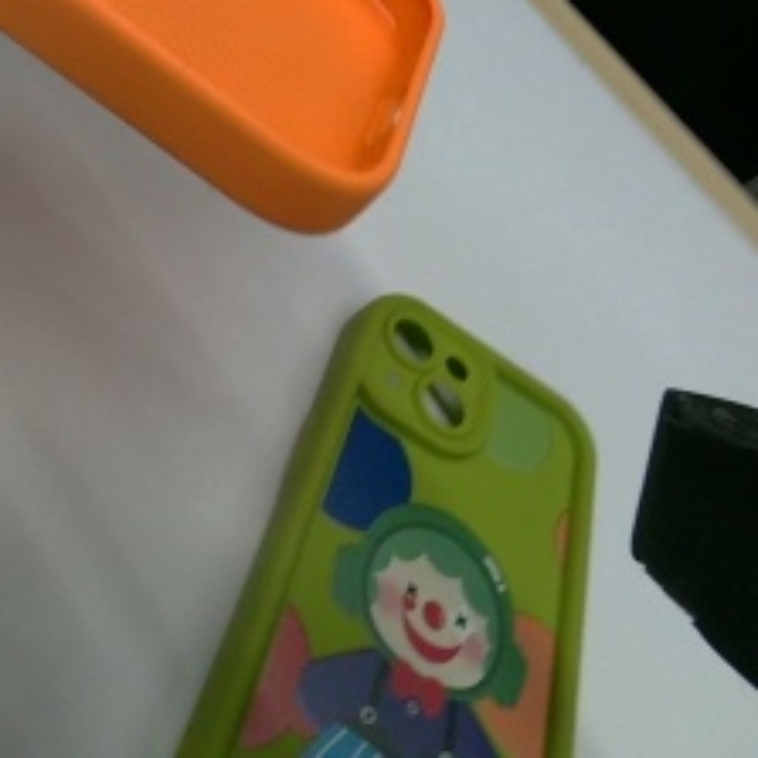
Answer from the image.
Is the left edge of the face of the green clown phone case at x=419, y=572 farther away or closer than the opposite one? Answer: Closer.
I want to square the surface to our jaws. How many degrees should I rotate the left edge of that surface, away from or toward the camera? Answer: Turn it away from the camera by 22 degrees.
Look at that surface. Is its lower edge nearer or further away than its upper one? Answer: Nearer.
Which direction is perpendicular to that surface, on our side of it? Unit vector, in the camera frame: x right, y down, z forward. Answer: [0.56, -0.42, -0.71]
